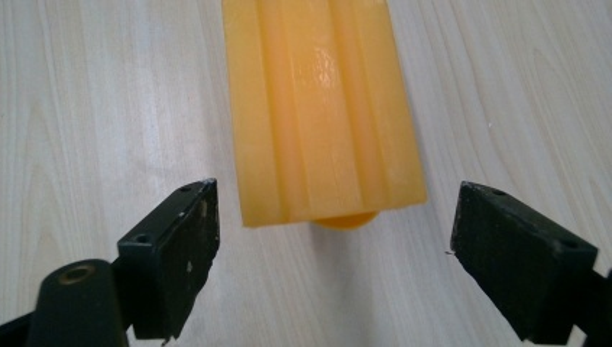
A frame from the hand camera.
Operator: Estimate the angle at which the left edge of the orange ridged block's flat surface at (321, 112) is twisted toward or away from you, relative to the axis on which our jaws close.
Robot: toward by 2°
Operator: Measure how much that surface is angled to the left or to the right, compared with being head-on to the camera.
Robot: right by 6°
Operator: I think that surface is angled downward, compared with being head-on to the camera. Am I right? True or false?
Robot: false
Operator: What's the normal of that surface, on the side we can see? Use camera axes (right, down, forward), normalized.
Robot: x=0.05, y=-0.18, z=-0.98
